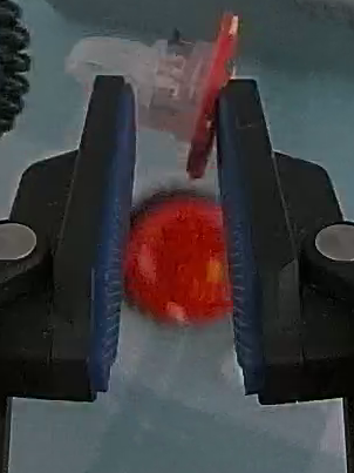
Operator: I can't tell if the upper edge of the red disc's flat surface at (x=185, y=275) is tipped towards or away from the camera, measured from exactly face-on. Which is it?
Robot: Towards.
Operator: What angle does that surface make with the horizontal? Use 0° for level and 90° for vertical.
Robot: 33°.
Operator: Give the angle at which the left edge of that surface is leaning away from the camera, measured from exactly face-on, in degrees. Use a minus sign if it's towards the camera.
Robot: -2
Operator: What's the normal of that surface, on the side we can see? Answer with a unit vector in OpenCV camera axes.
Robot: x=0.02, y=0.15, z=-0.99
